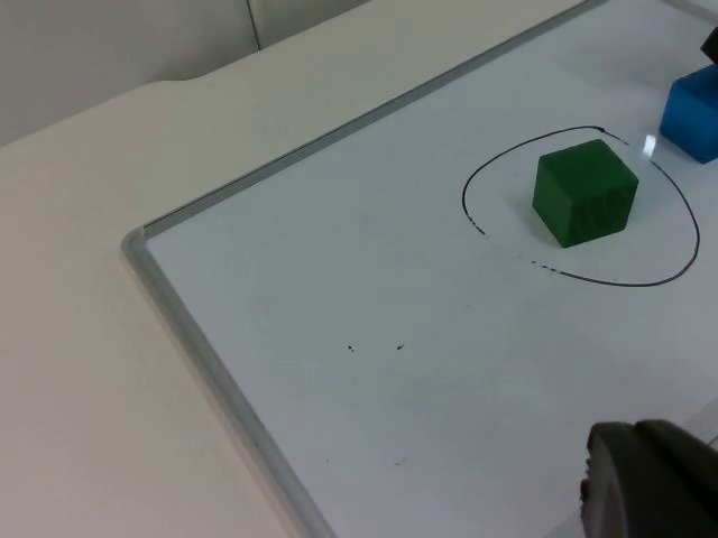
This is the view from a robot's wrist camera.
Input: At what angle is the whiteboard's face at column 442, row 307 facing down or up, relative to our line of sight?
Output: 38 degrees up
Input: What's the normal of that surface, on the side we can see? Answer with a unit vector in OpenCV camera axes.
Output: x=-0.12, y=-0.66, z=-0.74
